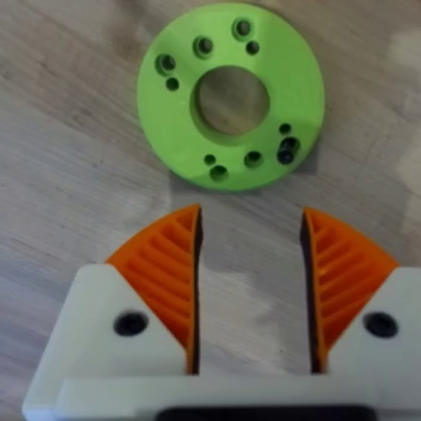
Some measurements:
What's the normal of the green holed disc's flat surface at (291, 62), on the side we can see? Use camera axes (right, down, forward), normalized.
(-0.09, 0.43, -0.90)
